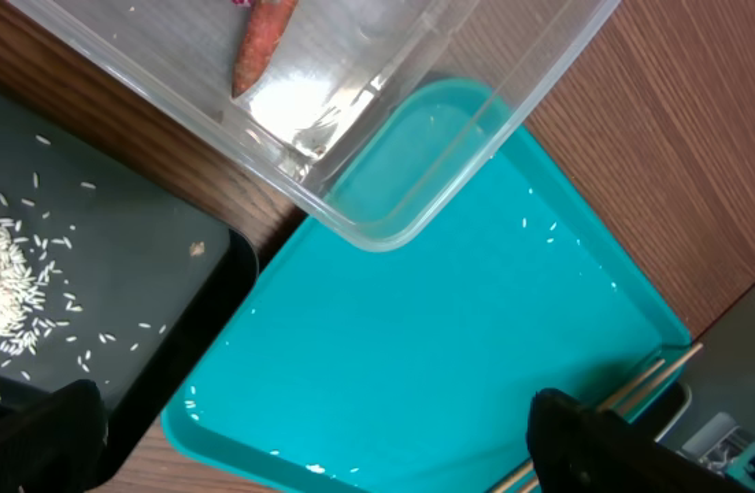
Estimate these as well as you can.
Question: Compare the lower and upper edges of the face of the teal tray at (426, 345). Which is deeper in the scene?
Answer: the lower edge

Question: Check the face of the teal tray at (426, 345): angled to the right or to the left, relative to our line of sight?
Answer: to the right

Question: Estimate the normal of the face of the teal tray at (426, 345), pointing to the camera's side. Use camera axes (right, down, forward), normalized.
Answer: [0.39, 0.38, -0.84]

